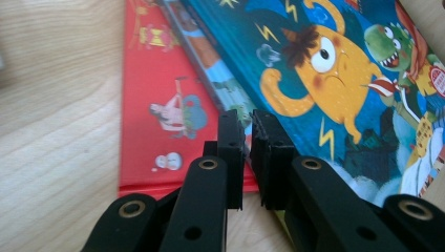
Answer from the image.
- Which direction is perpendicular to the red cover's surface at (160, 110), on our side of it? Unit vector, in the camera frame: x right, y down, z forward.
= x=0.34, y=-0.27, z=-0.90
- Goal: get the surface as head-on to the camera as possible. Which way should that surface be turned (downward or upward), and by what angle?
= Turn it downward by 19 degrees.
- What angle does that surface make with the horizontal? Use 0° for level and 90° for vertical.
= 1 degree.
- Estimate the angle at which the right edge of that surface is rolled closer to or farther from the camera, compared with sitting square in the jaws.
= Farther from the camera by 20 degrees.
